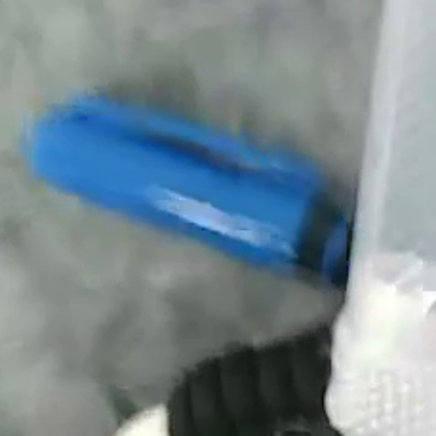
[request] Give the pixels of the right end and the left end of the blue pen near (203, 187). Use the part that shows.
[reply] (356, 244) and (34, 124)
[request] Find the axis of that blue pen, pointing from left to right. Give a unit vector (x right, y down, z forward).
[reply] x=0.89, y=0.33, z=-0.30
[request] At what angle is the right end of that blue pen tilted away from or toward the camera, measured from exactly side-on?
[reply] Toward the camera by 20 degrees.
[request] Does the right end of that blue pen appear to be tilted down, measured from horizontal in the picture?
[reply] Yep.
